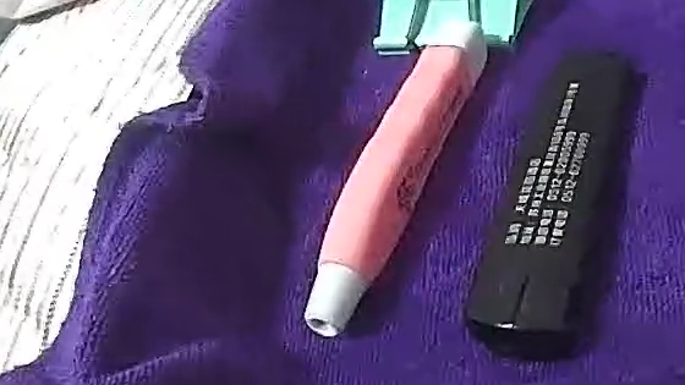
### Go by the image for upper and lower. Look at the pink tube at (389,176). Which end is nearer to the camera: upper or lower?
the lower end

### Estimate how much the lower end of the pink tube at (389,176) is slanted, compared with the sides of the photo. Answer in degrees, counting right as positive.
-26

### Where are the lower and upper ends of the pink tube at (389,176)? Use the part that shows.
(320,336) and (474,24)

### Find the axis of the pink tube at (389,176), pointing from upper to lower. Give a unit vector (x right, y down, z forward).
(-0.39, 0.76, -0.52)

